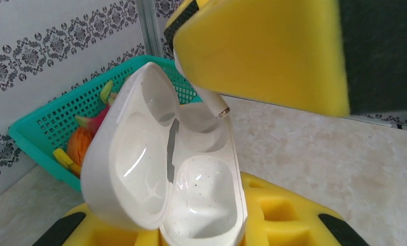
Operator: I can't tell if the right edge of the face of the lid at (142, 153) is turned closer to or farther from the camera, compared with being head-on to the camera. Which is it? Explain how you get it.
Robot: Normal (right, down, forward): x=0.85, y=-0.43, z=-0.31
Result: Farther
